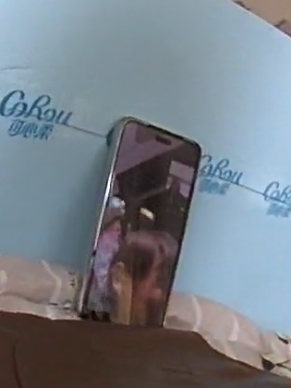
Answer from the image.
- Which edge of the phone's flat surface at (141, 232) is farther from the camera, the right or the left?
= Right
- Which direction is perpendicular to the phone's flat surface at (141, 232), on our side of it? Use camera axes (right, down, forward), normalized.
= [0.56, -0.04, -0.83]
